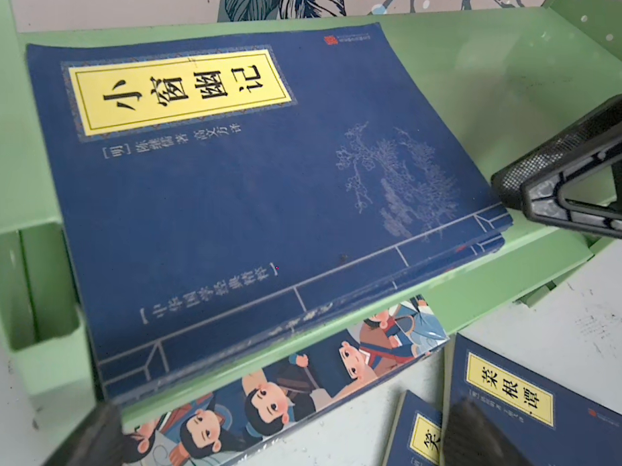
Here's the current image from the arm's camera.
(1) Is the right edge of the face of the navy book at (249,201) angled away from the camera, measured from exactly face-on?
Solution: Yes.
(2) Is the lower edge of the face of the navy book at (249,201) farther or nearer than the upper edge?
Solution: Nearer.
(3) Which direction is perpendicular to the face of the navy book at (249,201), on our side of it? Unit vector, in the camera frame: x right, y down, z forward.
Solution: (0.36, -0.45, -0.82)
